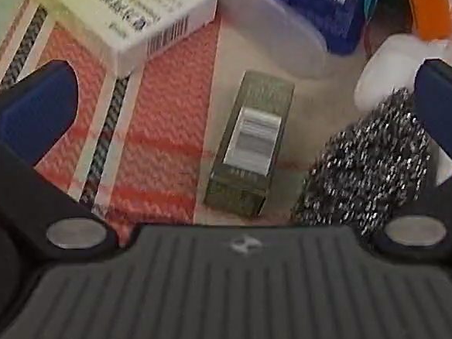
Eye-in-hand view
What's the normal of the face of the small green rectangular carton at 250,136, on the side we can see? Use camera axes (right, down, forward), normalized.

[0.04, -0.60, -0.80]

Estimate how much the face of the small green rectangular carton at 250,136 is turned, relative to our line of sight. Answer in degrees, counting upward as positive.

40

